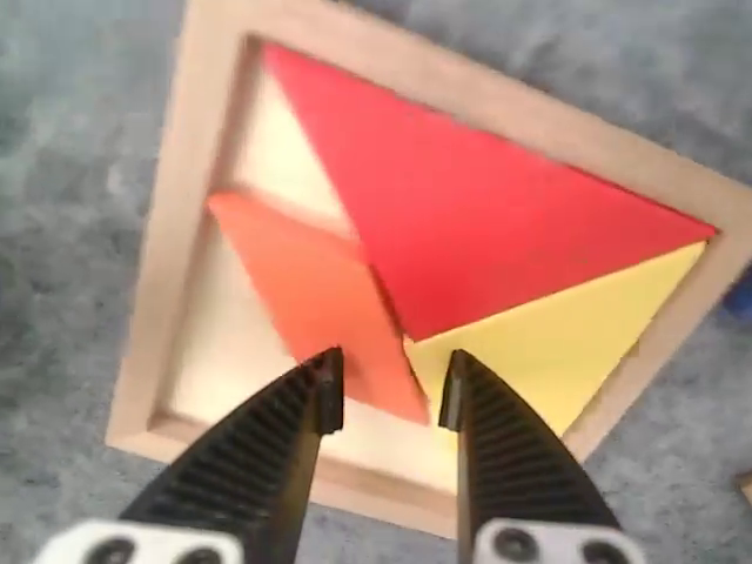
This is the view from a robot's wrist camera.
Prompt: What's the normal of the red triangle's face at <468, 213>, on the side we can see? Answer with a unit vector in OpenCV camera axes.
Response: (-0.05, 0.49, -0.87)

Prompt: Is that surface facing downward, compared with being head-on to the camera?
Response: Yes.

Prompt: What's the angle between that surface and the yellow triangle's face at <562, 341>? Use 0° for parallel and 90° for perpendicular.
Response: 1 deg.

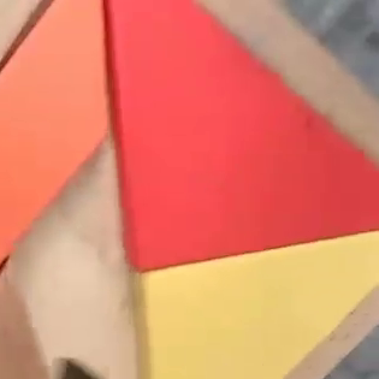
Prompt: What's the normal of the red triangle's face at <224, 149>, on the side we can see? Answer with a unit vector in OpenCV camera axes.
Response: (0.34, 0.18, -0.92)

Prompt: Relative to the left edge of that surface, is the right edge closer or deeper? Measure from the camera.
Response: Deeper.

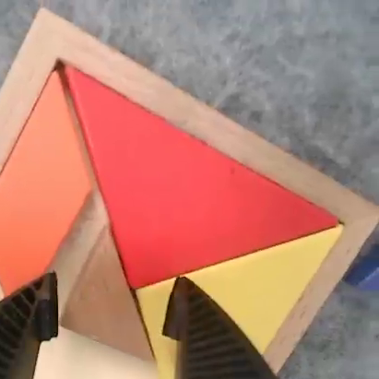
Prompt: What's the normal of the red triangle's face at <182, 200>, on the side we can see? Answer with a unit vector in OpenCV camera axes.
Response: (0.28, 0.11, -0.95)

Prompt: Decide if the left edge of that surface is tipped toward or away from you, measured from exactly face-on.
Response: Toward.

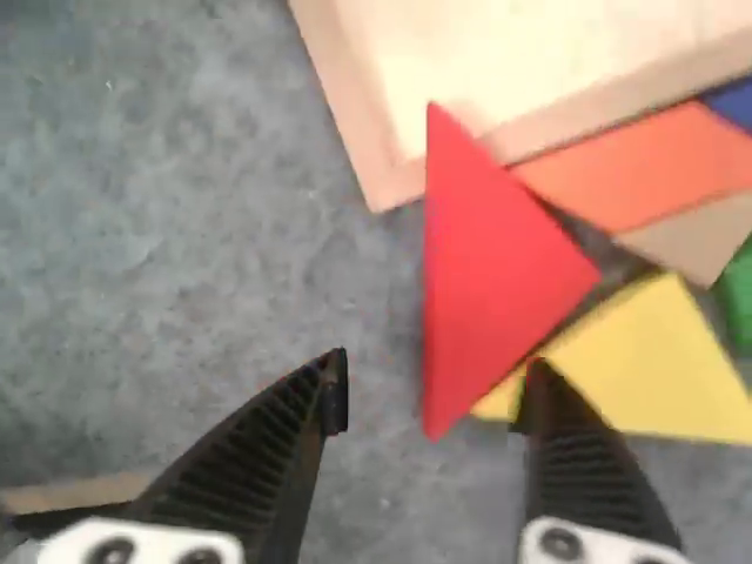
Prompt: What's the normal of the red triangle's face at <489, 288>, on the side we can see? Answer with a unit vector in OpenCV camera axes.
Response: (0.21, 0.35, -0.91)

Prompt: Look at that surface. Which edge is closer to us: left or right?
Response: Left.

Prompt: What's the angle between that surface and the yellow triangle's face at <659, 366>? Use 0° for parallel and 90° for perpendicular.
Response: 13 deg.

